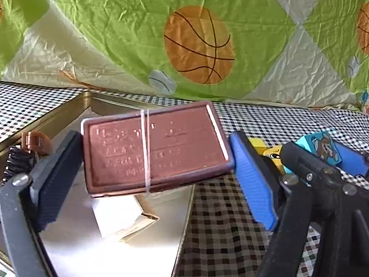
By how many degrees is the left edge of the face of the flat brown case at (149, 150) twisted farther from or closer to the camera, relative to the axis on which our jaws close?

farther by 1 deg

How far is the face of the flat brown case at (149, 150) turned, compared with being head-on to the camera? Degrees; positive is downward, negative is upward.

-17

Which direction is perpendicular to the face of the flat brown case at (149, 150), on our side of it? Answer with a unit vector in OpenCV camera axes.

[0.11, -0.35, -0.93]

